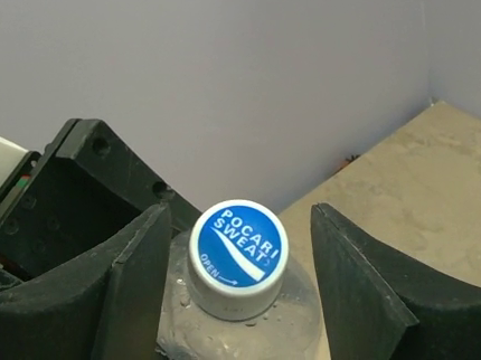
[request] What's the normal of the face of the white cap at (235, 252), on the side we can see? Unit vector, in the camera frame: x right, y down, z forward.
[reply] (0.04, -0.43, -0.90)
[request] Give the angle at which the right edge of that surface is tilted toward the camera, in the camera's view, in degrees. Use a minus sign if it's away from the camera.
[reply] -2
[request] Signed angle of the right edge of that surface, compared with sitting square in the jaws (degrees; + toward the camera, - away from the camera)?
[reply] -3
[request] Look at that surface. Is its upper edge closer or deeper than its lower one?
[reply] Deeper.
